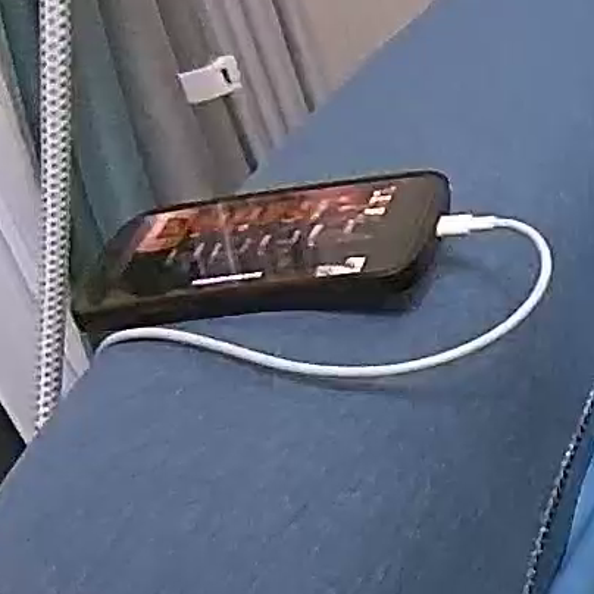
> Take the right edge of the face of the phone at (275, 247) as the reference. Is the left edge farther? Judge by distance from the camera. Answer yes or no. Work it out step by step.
Normal (right, down, forward): x=-0.30, y=-0.80, z=-0.52
Result: Yes
